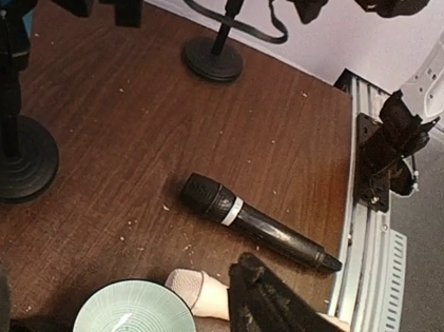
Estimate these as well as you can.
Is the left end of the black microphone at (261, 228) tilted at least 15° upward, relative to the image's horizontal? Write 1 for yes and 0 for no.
1
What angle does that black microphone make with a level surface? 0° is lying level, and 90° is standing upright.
4°
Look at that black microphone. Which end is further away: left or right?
right
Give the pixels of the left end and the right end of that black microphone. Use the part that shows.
(184, 185) and (340, 270)
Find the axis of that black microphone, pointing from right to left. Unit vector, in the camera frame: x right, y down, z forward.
[-0.86, -0.49, -0.14]
